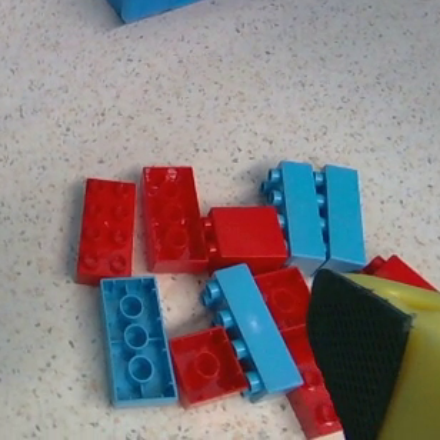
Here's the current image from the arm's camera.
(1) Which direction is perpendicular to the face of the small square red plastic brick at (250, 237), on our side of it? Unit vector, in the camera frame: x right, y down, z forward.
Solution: [0.24, -0.44, -0.87]
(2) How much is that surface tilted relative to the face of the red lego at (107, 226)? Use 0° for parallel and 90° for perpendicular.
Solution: 1 deg.
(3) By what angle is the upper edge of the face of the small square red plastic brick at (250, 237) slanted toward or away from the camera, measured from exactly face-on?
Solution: Away by 26 deg.
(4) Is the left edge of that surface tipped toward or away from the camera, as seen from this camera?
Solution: Toward.
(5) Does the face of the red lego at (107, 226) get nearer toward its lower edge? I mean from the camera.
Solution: Yes.
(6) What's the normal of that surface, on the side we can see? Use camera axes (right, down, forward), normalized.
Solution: [0.22, -0.44, -0.87]
